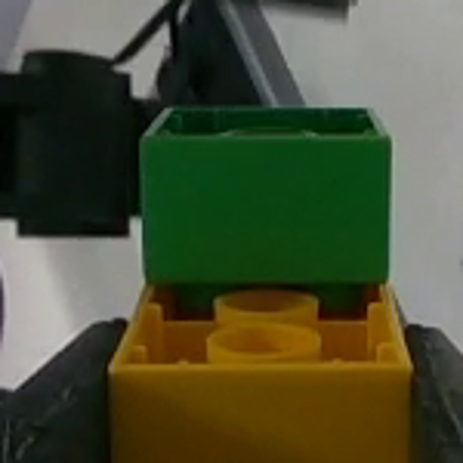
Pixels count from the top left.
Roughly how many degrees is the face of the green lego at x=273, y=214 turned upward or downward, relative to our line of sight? down by 11°
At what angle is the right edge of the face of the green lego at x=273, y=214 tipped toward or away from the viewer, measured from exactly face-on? toward by 2°
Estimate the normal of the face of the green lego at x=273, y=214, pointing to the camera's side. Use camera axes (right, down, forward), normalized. (-0.06, 0.20, -0.98)
